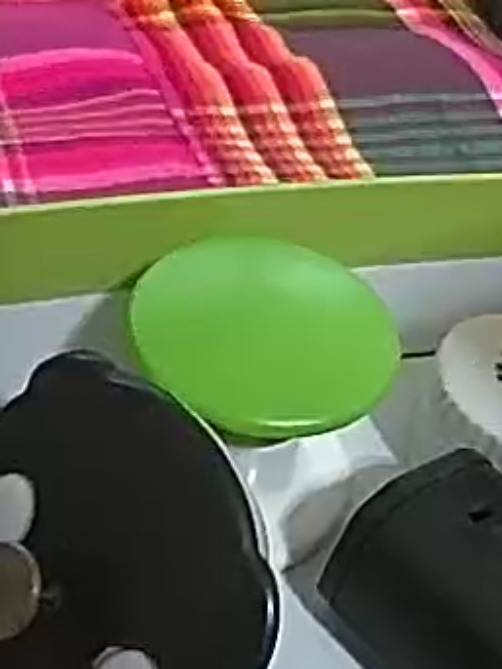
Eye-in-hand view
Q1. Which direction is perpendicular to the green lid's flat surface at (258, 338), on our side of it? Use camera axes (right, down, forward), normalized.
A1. x=0.20, y=-0.67, z=-0.71

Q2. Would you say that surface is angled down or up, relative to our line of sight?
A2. Up.

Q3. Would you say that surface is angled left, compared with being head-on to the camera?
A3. No.

